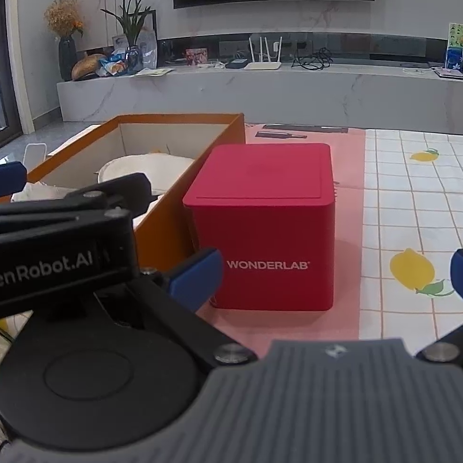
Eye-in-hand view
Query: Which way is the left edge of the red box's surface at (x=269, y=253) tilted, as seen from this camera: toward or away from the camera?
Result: away
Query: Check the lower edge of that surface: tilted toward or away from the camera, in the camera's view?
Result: away
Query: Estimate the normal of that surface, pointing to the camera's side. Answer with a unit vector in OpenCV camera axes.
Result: [-0.21, 0.59, -0.78]
